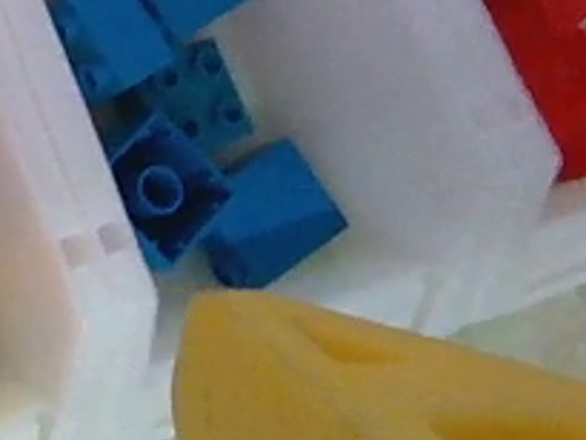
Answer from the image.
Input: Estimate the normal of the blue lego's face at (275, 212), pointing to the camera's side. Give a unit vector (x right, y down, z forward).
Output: (0.55, -0.10, -0.83)
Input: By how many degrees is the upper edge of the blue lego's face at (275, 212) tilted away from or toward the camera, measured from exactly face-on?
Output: 7 degrees away
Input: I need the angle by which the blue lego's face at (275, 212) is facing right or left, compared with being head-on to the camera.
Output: 33 degrees right
